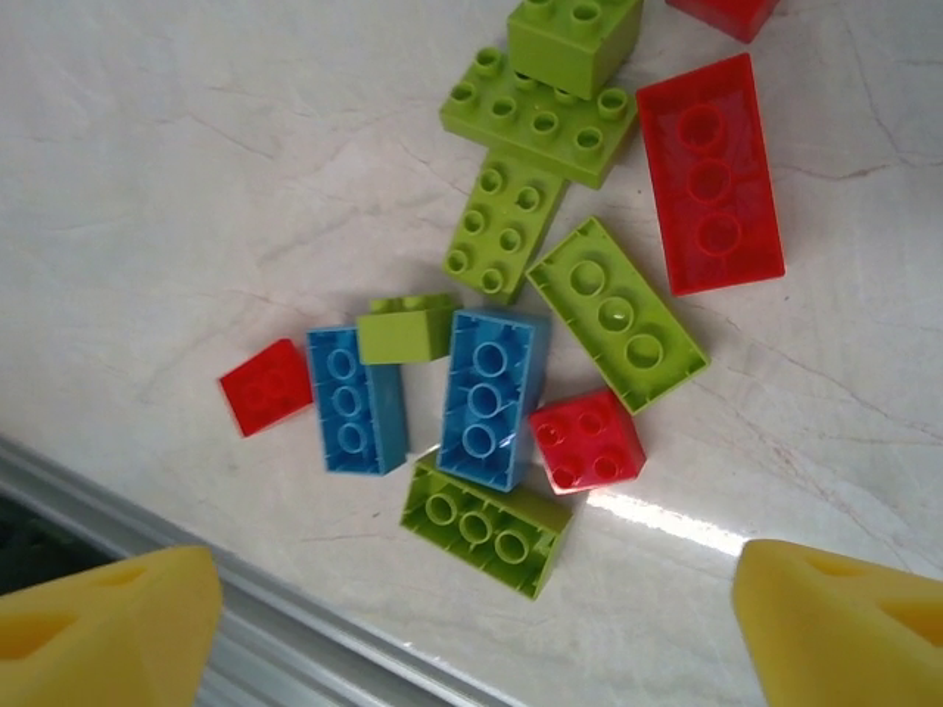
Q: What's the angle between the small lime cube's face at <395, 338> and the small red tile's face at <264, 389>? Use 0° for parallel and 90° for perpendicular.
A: 5 deg
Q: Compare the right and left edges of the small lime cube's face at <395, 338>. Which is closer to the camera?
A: the right edge
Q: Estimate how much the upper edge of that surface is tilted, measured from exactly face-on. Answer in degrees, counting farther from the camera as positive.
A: -11
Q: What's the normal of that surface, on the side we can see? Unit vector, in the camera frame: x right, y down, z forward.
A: (-0.44, 0.18, -0.88)
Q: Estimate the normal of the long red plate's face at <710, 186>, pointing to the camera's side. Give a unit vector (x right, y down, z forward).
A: (-0.51, 0.13, -0.85)
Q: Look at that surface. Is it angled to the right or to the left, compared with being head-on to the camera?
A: to the left
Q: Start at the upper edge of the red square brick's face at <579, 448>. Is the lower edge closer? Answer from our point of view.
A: no
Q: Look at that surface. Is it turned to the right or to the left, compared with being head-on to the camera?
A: to the left
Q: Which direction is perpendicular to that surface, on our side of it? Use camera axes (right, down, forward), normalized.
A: (-0.40, 0.19, -0.89)
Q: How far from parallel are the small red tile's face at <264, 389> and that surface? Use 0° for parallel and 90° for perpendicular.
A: 2 deg
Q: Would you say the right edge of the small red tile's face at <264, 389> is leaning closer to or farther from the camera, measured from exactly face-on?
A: closer to the camera
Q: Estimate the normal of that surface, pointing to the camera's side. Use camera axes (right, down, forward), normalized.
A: (-0.37, 0.21, -0.90)
